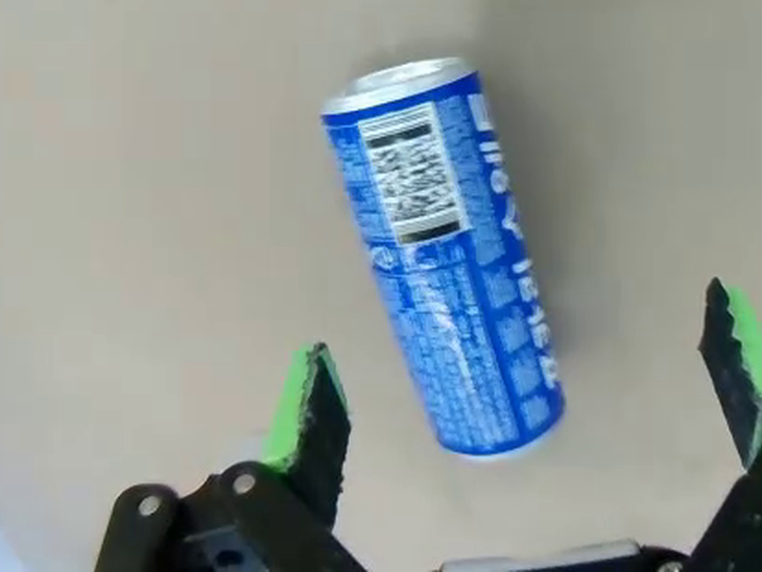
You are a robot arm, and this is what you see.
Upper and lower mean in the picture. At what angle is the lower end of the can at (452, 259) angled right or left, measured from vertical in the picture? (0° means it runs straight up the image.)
14° right.

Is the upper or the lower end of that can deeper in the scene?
The lower end.

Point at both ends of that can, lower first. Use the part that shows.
(504, 454) and (404, 63)

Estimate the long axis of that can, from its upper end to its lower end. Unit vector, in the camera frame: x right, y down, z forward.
(0.26, 0.90, 0.36)

